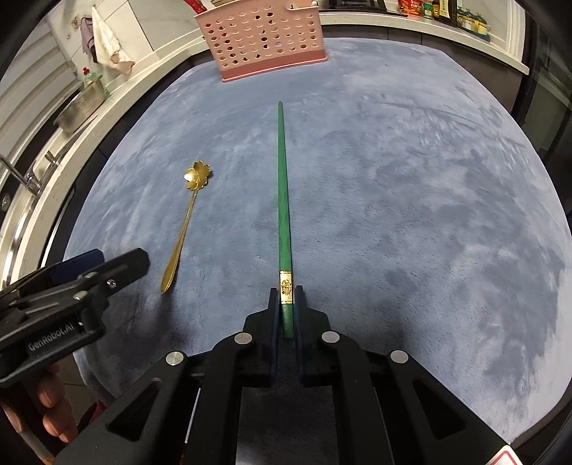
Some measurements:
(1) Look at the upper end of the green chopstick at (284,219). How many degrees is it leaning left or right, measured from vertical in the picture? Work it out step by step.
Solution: Ends: upper (280,101); lower (288,337)
Result: left by 2 degrees
